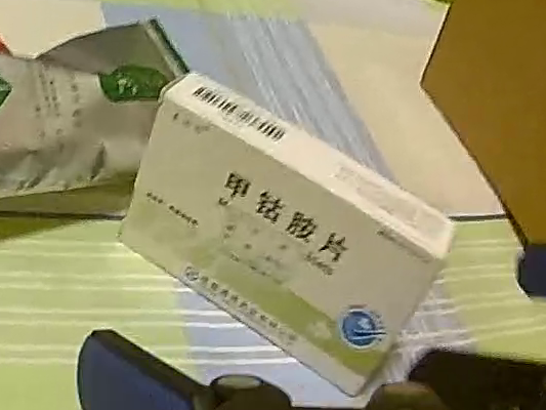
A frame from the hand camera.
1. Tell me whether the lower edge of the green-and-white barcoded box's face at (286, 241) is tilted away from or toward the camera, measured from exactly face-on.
away
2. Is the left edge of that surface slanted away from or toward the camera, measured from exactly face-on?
away
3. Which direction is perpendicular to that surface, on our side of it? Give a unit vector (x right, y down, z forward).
(-0.36, 0.41, -0.84)
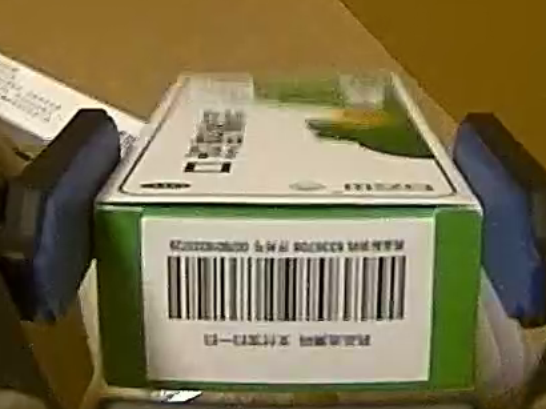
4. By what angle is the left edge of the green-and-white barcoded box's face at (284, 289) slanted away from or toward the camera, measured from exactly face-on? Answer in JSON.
{"direction": "toward", "degrees": 2}
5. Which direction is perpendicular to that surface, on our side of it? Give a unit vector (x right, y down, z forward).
(0.02, 0.13, -0.99)
